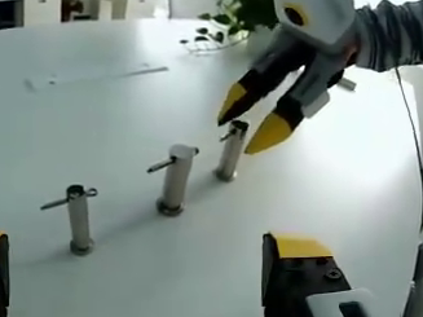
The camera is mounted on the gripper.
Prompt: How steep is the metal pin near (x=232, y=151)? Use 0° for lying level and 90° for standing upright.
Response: 88 deg

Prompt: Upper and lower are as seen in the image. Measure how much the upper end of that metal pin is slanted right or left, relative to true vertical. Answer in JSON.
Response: {"direction": "left", "degrees": 2}

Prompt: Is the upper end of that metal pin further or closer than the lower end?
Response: closer

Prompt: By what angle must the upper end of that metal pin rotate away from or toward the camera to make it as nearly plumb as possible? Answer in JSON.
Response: {"turn": "toward", "degrees": 1}

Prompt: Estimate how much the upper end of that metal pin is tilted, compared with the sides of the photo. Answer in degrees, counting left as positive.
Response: -16

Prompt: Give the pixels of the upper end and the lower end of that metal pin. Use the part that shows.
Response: (x=240, y=120) and (x=223, y=181)

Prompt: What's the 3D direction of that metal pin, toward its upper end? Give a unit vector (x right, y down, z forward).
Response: (0.21, -0.81, -0.54)

